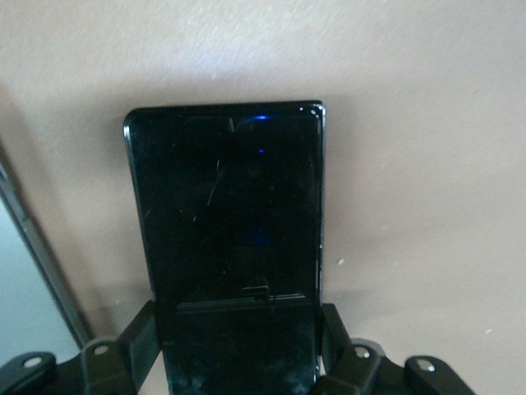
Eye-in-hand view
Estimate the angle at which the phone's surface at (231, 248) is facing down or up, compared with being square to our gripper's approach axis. 10 degrees down
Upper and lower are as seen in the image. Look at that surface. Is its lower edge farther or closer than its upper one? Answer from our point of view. farther
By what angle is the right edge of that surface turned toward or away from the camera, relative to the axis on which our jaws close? 2 degrees away from the camera
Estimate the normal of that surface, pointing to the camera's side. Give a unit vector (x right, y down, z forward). (0.03, 0.29, -0.96)
